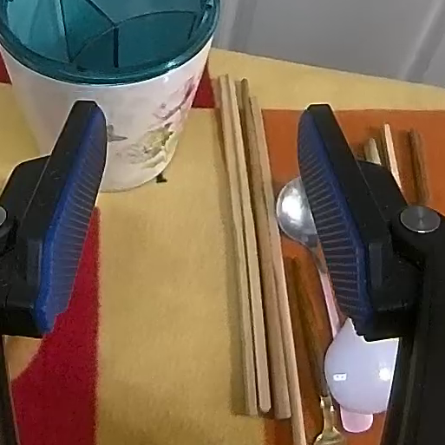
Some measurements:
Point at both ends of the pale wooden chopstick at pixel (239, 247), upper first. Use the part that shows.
(222, 76) and (254, 415)
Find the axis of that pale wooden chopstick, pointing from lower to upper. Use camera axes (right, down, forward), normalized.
x=-0.07, y=-0.89, z=0.45
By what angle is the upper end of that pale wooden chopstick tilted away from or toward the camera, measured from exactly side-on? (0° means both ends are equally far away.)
27° away
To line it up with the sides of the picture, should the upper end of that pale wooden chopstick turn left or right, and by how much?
Turn it 6° right
